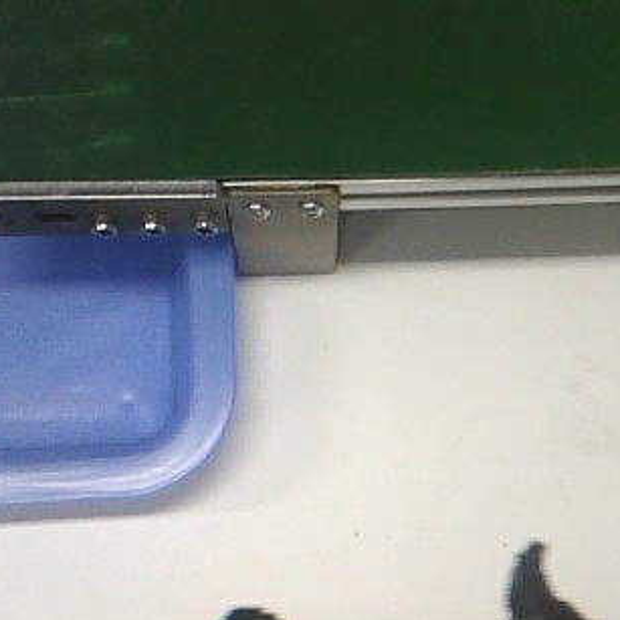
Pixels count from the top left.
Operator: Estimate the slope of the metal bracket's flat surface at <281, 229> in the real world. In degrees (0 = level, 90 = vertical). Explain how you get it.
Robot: Normal (right, down, forward): [0.07, 0.95, -0.31]
Up: [0.04, -0.29, -0.96]
Result: 89°.
